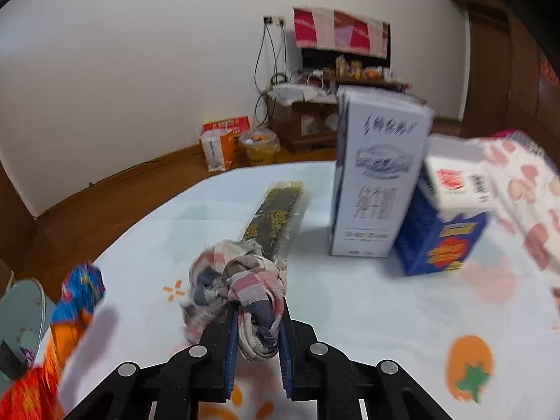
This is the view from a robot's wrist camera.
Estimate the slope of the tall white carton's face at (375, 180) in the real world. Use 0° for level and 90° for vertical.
86 deg
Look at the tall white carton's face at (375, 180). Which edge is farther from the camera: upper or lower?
The lower edge
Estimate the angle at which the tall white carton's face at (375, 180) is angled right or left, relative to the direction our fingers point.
Left by 12 deg
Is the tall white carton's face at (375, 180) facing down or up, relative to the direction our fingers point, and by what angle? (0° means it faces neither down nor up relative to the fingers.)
Down by 33 deg
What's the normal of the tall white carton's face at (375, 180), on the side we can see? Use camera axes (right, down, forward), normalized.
[-0.09, 0.62, -0.78]
